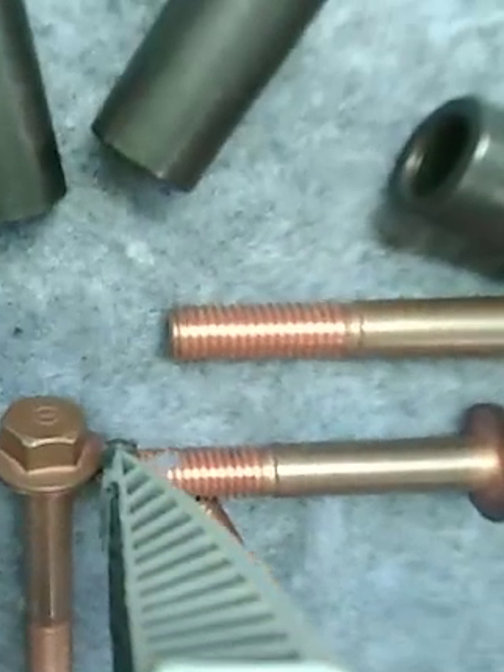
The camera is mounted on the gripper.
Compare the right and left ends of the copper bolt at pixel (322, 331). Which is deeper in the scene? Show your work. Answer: Ends: left (169, 335); right (503, 327)
Axis, right to left (right, down, forward): x=-0.98, y=0.01, z=-0.21
Result: Right.
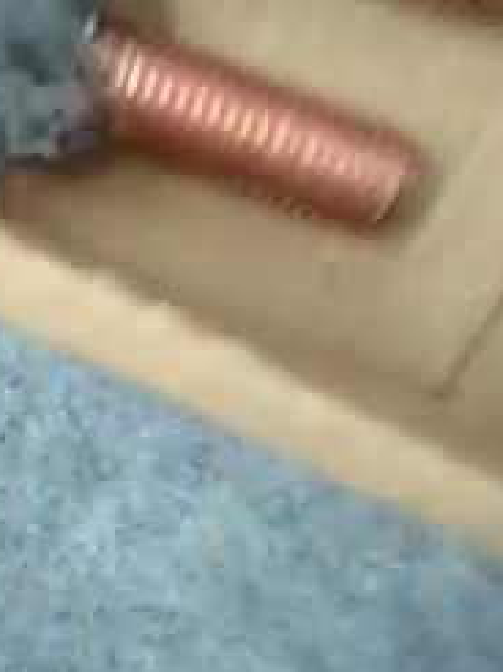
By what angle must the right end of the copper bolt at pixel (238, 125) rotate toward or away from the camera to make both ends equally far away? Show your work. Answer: Ends: right (404, 191); left (78, 62)
Axis, left to right (right, down, forward): x=0.88, y=0.37, z=0.30
Result: Turn it 14° toward the camera.
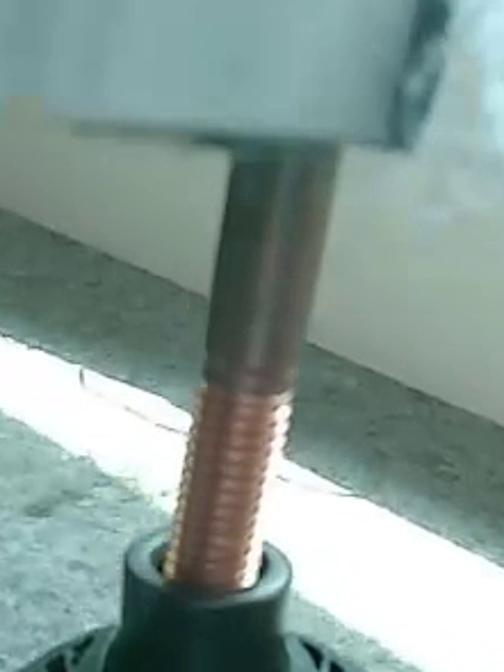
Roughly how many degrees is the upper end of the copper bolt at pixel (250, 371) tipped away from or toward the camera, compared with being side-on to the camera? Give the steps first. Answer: Ends: upper (296, 142); lower (205, 590)
Axis, lower to upper (right, down, forward): x=0.19, y=-0.92, z=-0.34
Result: 23° toward.
